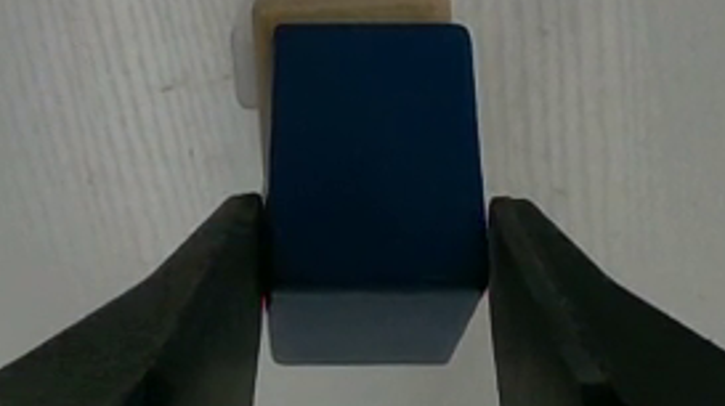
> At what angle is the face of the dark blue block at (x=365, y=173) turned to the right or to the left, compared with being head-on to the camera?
right by 1 deg
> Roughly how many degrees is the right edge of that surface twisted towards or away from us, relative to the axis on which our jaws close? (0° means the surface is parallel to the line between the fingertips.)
away by 3 deg
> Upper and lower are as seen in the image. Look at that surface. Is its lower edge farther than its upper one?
nope
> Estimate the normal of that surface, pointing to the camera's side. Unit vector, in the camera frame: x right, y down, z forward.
(0.02, -0.34, -0.94)
